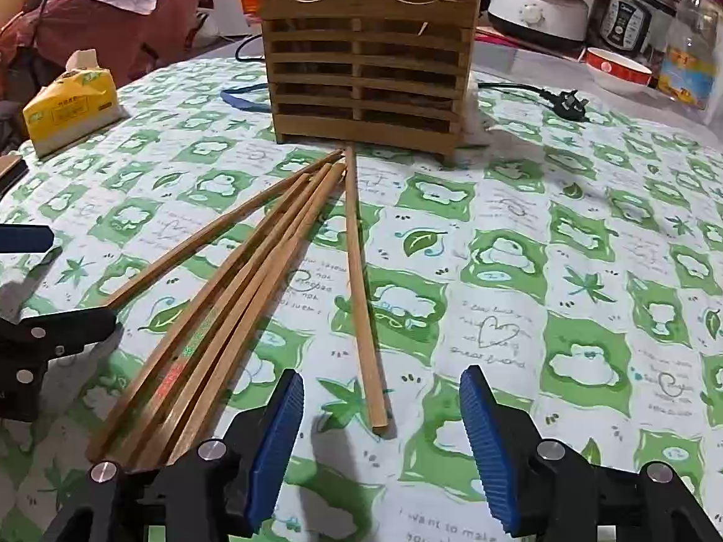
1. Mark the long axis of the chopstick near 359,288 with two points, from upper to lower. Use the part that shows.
345,144 and 375,431
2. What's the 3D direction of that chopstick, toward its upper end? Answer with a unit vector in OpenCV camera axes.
[-0.08, -0.71, 0.70]
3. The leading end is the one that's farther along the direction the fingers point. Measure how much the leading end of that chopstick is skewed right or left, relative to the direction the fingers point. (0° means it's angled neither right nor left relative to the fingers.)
8 degrees left
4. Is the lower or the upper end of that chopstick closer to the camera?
lower
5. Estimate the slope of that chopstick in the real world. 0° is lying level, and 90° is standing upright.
0 degrees
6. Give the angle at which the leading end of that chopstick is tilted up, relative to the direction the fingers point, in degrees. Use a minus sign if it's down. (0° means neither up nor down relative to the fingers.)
32
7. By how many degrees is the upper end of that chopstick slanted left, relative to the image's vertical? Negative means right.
6
